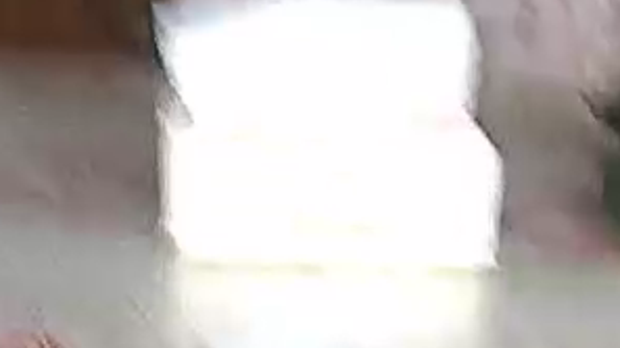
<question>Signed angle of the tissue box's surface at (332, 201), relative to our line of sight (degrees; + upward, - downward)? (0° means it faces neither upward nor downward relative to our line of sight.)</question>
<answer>-20</answer>
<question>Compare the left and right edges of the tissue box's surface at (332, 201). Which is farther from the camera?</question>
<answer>the right edge</answer>
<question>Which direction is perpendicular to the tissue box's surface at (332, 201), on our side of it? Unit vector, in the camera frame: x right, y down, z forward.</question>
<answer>x=0.13, y=0.31, z=-0.94</answer>
